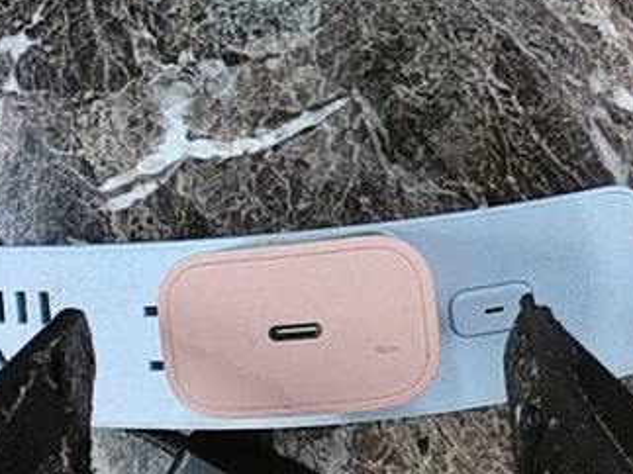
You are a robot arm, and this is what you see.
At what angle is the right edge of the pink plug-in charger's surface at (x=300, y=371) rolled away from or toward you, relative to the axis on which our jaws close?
6° toward me
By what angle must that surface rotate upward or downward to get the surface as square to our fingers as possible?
turn it 43° downward
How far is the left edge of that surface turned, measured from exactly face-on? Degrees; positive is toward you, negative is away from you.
-6
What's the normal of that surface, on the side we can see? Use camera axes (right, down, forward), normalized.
x=-0.08, y=0.05, z=-1.00
